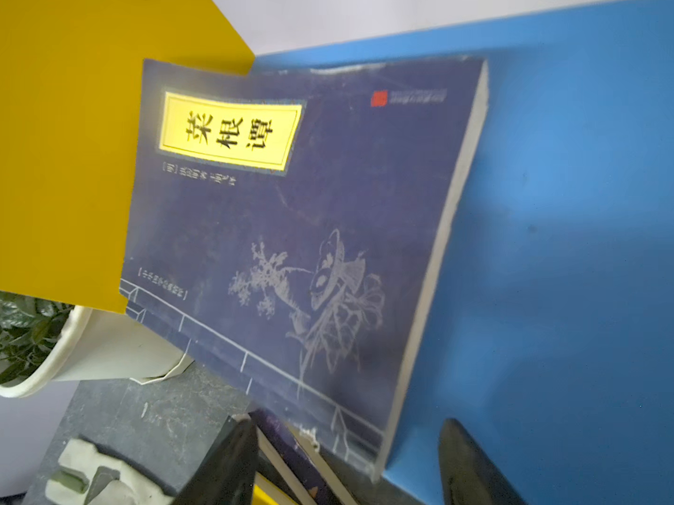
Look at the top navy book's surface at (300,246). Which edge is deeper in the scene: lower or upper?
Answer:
upper
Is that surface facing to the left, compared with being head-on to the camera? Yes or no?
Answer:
yes
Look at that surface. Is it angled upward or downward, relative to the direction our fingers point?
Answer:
up
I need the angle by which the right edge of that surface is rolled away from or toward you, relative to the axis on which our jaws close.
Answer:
28° toward
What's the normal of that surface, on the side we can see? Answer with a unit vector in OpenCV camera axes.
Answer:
x=-0.48, y=-0.17, z=-0.86
